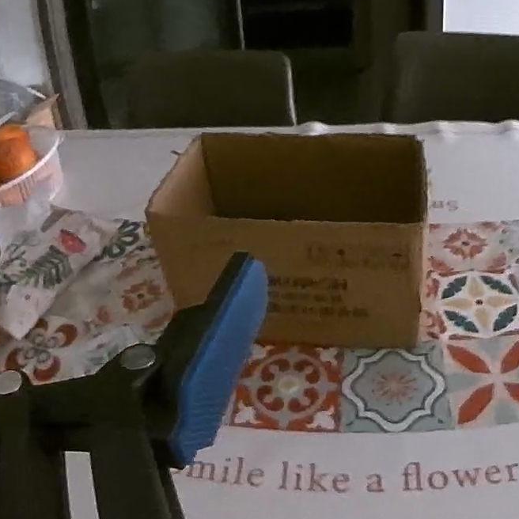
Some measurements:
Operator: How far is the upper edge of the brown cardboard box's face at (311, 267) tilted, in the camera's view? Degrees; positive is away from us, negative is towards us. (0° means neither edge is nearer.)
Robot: -43
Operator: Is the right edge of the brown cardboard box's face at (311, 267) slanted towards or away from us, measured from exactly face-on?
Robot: Towards.
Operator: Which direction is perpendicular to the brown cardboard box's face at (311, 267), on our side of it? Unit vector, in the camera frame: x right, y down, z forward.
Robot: x=-0.25, y=0.66, z=-0.70
